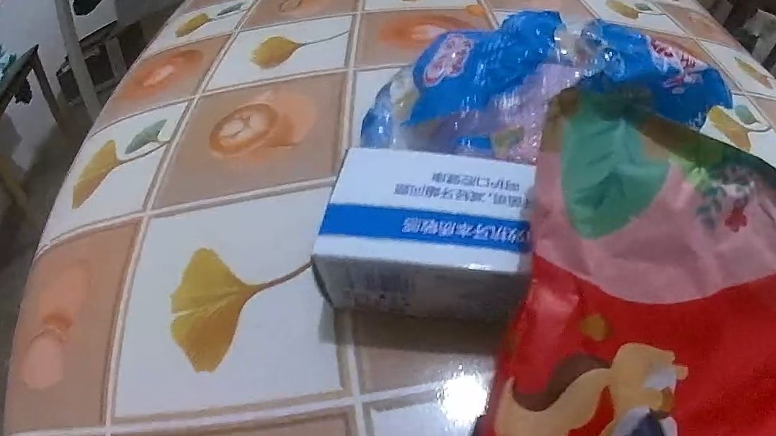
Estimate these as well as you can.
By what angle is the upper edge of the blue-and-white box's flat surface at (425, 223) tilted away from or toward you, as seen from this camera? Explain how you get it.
Normal (right, down, forward): (-0.08, -0.62, -0.78)
Result: Away from me by 38 degrees
